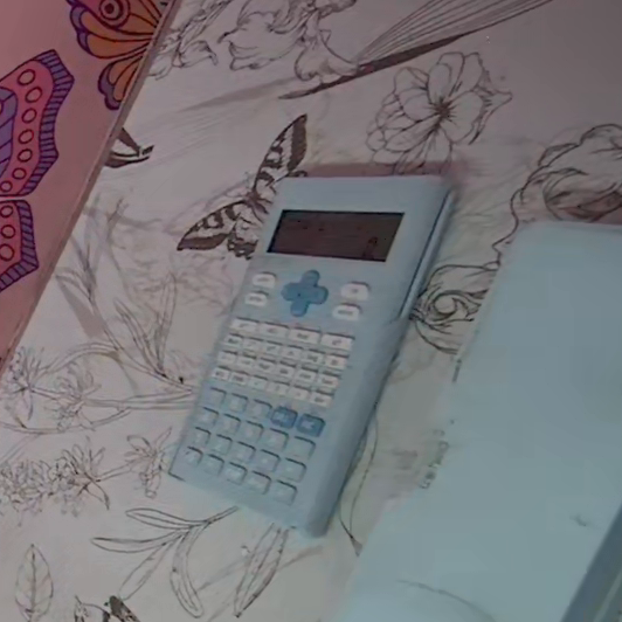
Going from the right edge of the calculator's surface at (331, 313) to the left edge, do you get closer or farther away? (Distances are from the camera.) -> Farther away
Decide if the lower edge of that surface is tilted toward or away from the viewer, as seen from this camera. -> Toward the viewer
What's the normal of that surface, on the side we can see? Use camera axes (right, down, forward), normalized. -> x=-0.52, y=-0.33, z=-0.78
